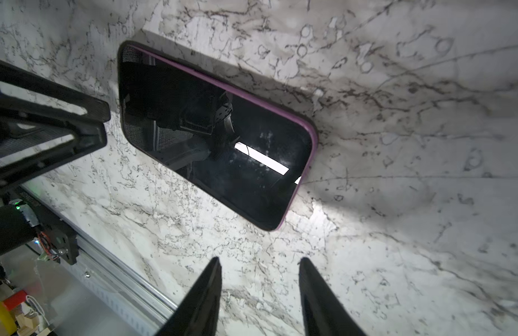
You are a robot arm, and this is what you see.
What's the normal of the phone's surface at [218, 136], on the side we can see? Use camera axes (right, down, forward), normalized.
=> (-0.41, 0.32, -0.86)
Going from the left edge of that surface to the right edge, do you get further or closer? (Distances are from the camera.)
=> closer
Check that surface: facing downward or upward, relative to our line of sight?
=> down
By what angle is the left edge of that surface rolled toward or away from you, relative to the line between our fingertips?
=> away by 24 degrees
